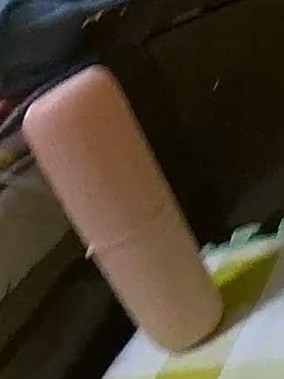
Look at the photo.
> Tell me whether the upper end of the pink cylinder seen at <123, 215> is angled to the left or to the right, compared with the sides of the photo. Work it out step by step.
Ends: upper <58, 85>; lower <196, 345>
Result: left
